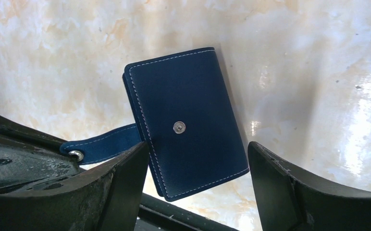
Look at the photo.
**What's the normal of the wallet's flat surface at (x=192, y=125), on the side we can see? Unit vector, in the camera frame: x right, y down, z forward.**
(0.15, 0.00, -0.99)

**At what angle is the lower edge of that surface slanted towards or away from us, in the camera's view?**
3 deg away

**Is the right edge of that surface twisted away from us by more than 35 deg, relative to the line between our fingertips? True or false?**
false

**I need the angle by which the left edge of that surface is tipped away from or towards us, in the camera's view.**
11 deg towards

